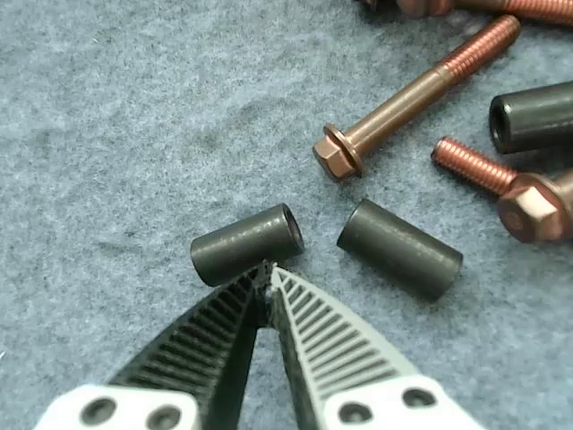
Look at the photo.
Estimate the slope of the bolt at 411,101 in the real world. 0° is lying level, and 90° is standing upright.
8°.

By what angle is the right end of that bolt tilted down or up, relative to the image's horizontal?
Up by 37°.

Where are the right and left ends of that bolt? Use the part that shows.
518,19 and 324,167

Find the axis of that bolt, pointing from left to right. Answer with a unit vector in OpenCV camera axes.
(0.80, -0.61, 0.02)

